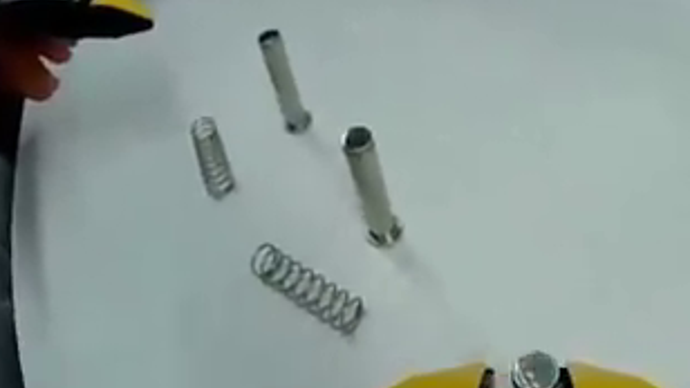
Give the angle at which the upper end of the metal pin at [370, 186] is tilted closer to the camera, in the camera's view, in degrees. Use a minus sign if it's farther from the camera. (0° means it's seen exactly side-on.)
50
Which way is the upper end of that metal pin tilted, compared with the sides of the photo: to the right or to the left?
To the left.
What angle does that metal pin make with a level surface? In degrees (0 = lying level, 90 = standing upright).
90°.
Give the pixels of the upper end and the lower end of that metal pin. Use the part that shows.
[353, 127] and [388, 245]
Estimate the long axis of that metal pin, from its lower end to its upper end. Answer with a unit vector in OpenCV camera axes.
[-0.23, -0.62, -0.75]
